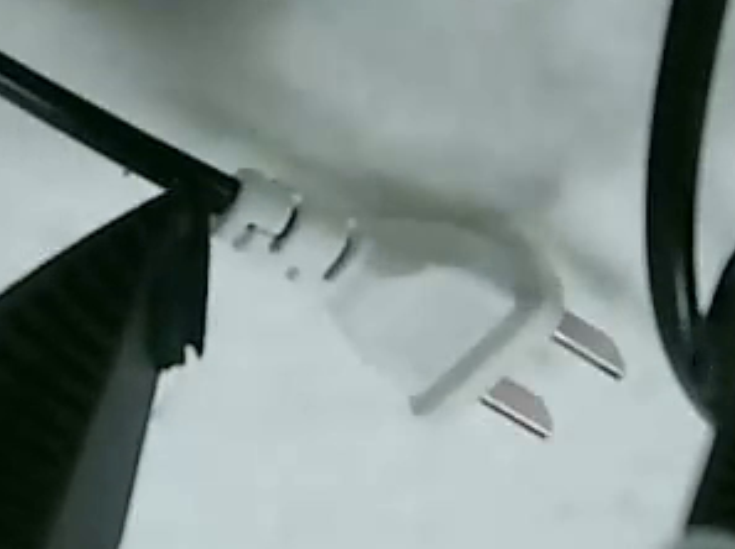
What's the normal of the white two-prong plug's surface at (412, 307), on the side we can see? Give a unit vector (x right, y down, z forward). (0.11, 0.63, -0.77)
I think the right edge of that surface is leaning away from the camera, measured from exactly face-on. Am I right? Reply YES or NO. YES
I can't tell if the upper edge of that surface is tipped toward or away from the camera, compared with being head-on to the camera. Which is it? Toward.
